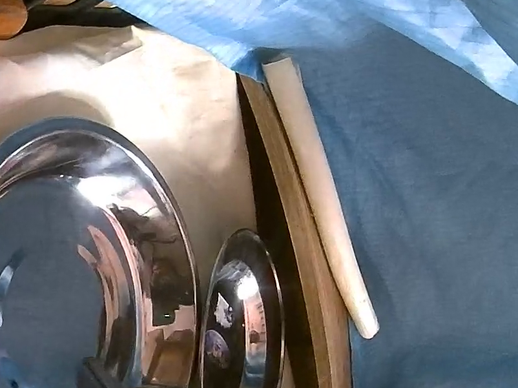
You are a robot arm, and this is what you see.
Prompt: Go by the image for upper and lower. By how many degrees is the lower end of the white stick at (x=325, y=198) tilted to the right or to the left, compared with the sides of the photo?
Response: right by 18°

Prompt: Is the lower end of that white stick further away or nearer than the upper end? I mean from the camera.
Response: further away

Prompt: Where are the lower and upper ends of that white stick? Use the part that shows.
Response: (x=362, y=340) and (x=269, y=63)

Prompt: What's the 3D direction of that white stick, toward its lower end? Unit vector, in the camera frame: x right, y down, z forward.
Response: (0.36, 0.84, 0.40)

